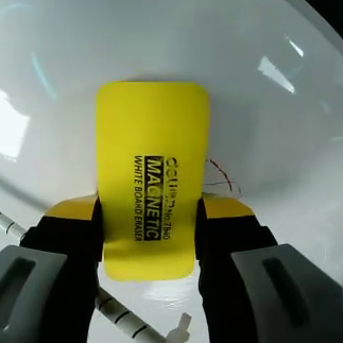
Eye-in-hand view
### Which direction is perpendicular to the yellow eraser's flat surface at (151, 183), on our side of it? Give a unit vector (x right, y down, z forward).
x=0.15, y=0.28, z=-0.95

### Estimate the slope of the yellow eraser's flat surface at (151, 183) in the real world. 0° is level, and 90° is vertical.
5 degrees

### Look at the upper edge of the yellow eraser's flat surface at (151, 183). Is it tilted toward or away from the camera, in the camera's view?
toward

